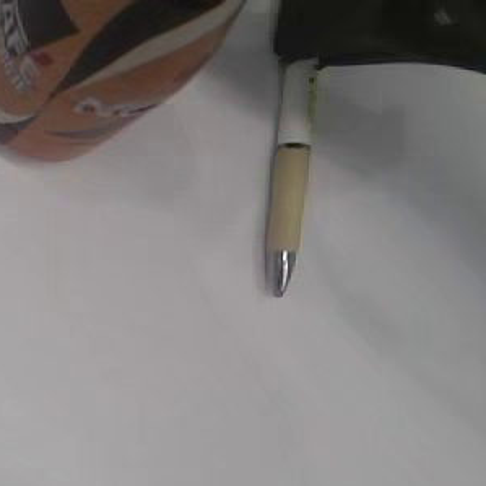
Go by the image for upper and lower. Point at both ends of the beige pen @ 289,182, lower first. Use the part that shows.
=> 278,296 and 301,60
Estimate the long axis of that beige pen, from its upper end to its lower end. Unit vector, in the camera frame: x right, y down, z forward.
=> x=-0.07, y=0.98, z=-0.18
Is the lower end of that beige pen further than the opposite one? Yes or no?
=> No.
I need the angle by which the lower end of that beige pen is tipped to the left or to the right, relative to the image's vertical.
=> Left by 6°.
